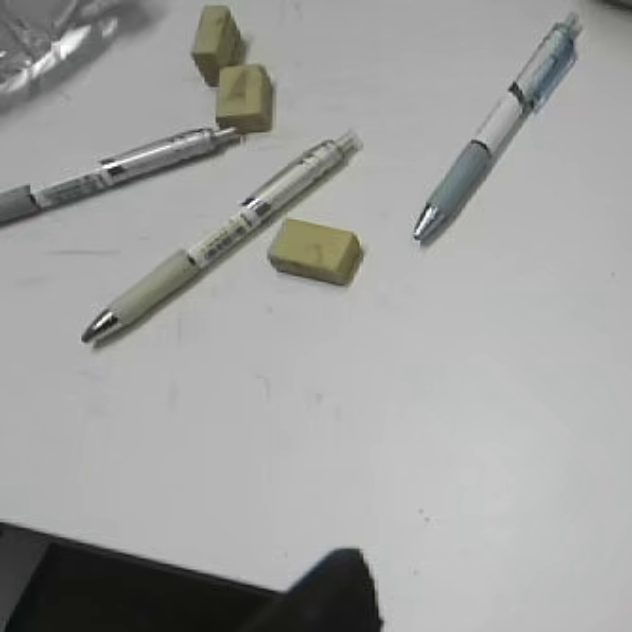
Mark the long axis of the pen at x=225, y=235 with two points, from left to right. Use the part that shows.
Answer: x=85, y=342 and x=355, y=135
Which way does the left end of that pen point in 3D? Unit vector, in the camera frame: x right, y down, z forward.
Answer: [-0.74, 0.65, -0.19]
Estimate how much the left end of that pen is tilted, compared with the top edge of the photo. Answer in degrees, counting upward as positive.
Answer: -38
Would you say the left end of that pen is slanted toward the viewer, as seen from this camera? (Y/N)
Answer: Y
